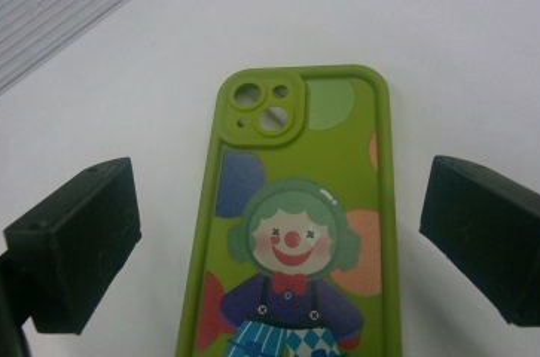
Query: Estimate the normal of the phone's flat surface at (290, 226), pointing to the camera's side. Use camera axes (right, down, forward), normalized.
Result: [-0.12, -0.37, -0.92]
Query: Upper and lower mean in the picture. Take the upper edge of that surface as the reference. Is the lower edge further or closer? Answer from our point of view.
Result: Closer
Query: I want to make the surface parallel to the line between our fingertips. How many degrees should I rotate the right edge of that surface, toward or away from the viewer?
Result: Turn it 9 degrees away from the viewer
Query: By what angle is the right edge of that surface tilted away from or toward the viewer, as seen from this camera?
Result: 3 degrees toward
